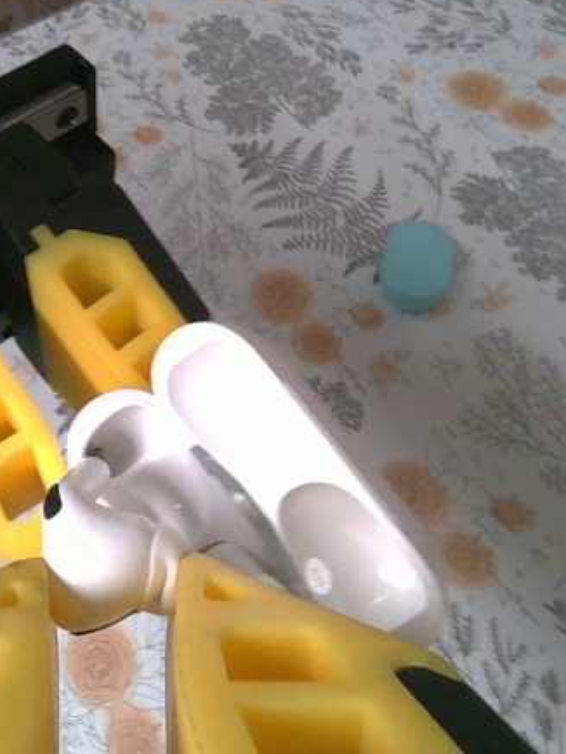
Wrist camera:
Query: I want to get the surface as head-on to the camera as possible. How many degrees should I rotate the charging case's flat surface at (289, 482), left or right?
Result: Turn it 25° right
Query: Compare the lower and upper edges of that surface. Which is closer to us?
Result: Upper
